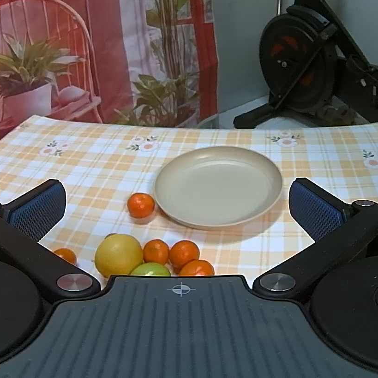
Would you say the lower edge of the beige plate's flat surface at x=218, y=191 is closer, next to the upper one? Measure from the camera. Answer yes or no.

yes

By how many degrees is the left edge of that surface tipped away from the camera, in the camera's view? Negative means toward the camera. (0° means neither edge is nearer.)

3

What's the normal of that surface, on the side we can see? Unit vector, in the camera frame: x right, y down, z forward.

x=-0.08, y=-0.74, z=-0.67

